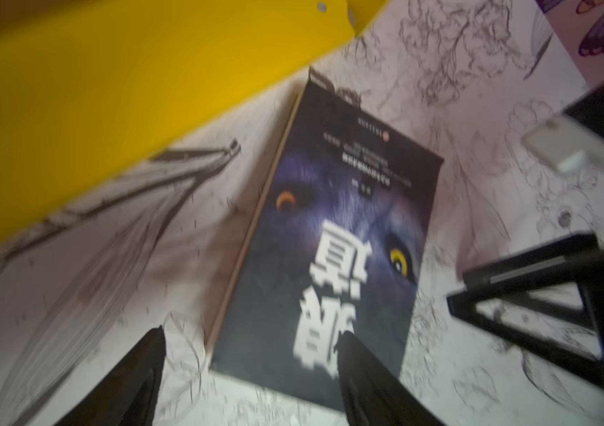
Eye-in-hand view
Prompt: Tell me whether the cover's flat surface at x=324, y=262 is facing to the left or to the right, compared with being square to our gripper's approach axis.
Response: To the right.

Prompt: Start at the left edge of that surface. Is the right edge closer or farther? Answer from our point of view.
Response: Farther.

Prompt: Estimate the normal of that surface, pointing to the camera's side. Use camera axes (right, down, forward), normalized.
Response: (0.50, -0.22, -0.84)

